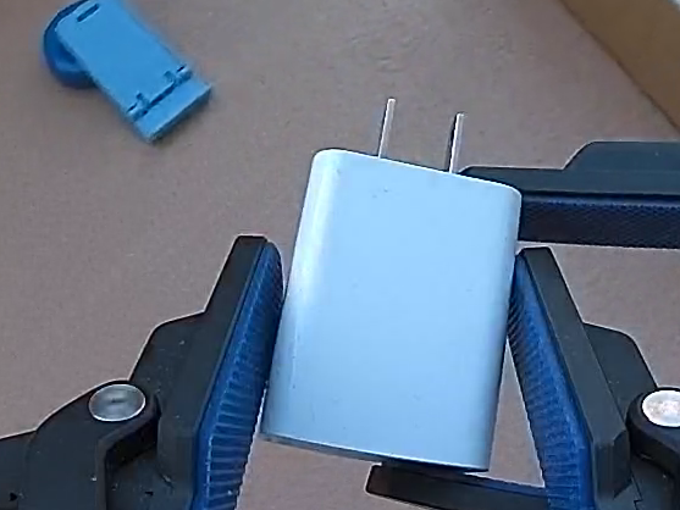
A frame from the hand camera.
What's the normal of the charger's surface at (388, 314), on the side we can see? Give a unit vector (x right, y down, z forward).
x=0.06, y=-0.27, z=-0.96
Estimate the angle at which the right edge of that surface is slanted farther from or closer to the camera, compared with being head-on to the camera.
Farther by 7°
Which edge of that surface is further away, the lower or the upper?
Upper
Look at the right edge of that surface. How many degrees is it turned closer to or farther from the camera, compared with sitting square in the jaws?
Farther by 6°
